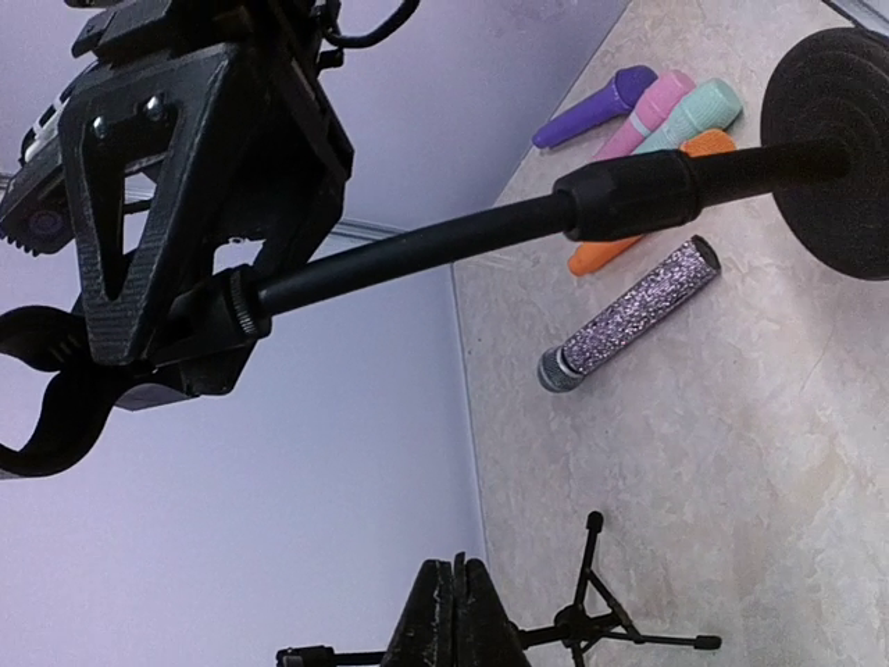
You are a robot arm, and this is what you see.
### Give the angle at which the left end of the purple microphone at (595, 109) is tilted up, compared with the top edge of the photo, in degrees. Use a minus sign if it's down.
-31

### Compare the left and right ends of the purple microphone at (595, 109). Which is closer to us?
right

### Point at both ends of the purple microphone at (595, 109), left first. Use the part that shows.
(535, 146) and (655, 73)

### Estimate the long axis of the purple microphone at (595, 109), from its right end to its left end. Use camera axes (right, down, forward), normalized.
[-0.27, -0.06, 0.96]

